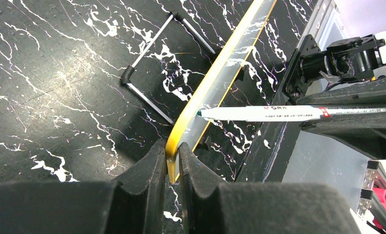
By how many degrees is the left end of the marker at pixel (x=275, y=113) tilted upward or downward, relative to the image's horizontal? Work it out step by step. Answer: Ends: left (x=196, y=115); right (x=385, y=110)
Result: Down by 1 degree
